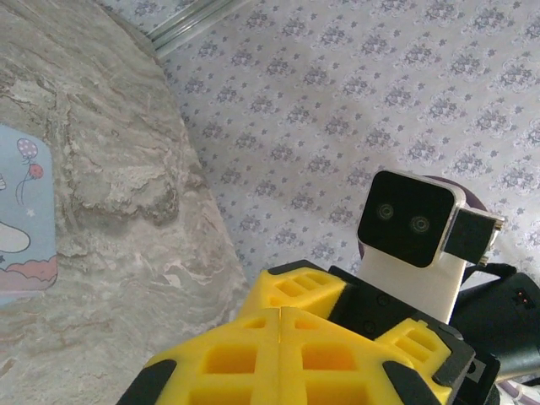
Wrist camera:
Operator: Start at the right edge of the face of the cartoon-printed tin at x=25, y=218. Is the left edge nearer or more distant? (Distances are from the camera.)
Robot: nearer
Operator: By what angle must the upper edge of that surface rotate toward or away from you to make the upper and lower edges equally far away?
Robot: turn it toward me by 24 deg
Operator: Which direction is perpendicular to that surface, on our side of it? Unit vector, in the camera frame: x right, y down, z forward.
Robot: (0.88, -0.37, -0.30)
